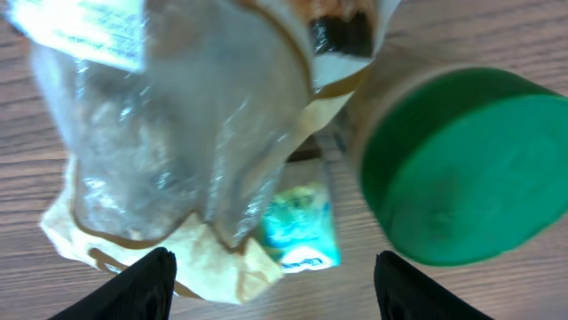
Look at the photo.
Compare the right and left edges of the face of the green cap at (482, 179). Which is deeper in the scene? The right edge
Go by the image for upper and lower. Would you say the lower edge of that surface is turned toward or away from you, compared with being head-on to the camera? Away from me
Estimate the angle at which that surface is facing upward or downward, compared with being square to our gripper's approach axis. Downward by 9 degrees
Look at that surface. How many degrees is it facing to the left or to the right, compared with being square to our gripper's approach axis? To the right by 5 degrees
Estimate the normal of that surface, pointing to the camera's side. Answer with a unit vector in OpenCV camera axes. [0.09, 0.55, -0.83]
